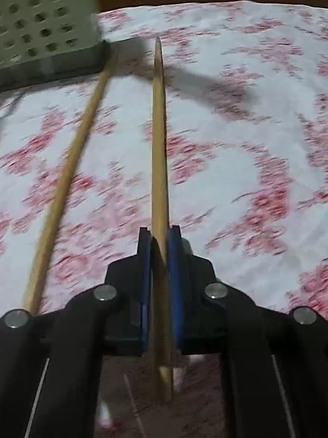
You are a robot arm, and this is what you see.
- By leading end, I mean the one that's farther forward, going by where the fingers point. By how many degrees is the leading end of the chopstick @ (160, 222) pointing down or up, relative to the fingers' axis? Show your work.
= Ends: upper (158, 38); lower (161, 403)
Axis, lower to upper (right, down, forward): (-0.02, -0.88, 0.48)
Fingers: (-0.02, -0.43, 0.90)
Result: Up by 36 degrees.
